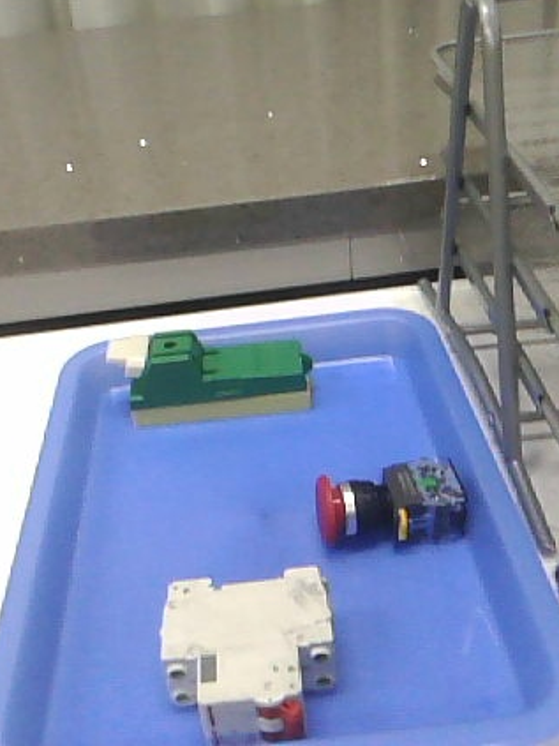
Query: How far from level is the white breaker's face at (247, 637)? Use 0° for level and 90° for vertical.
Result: 2°.
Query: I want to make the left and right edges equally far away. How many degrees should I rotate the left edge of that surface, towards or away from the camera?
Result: Turn it 6° towards the camera.
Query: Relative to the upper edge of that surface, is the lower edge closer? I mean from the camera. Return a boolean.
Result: True
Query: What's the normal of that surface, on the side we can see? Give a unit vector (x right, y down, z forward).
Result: [-0.06, -0.80, -0.60]
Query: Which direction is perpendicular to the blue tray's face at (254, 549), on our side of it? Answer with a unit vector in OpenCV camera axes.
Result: [-0.08, -0.80, -0.59]
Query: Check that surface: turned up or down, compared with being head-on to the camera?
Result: Up.
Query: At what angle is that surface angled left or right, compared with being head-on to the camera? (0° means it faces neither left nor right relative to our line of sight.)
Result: 8° left.
